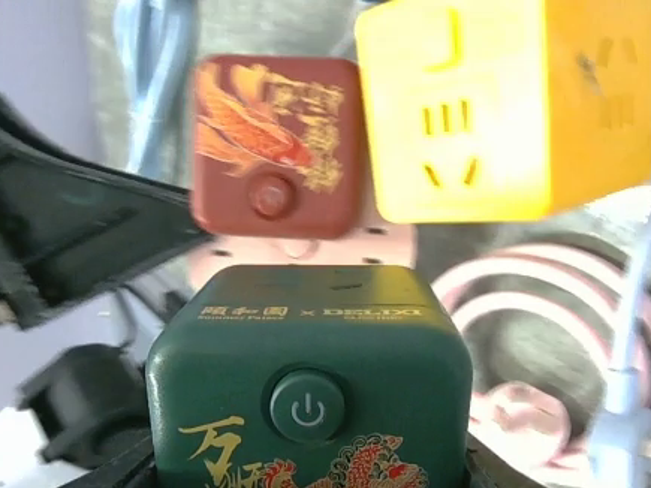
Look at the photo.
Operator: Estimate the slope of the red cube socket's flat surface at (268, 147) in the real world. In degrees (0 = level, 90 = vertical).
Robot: 51°
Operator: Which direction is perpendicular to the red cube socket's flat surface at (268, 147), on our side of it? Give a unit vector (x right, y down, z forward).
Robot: (-0.04, -0.03, -1.00)
